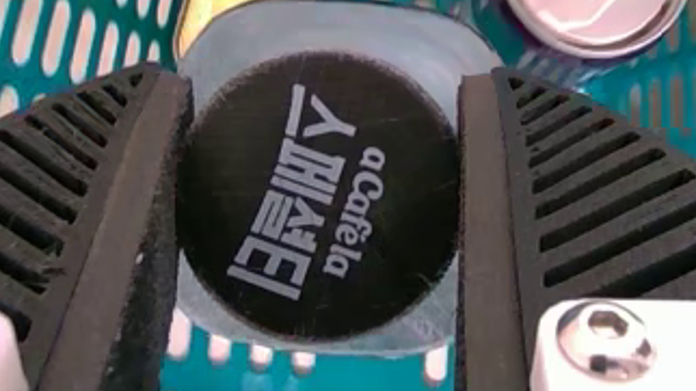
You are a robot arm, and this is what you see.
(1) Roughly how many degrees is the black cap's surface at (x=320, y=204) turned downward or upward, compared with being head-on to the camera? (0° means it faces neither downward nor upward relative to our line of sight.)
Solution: 2 deg down
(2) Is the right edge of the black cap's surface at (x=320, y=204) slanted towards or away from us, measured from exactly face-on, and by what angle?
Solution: 5 deg towards
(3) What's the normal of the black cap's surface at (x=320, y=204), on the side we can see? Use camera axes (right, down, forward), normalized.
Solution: x=-0.05, y=0.03, z=-1.00
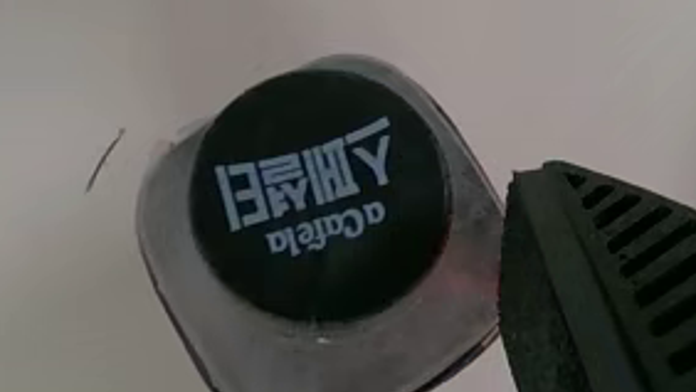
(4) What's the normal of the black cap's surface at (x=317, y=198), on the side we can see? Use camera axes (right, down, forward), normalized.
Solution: x=0.01, y=-0.18, z=-0.98
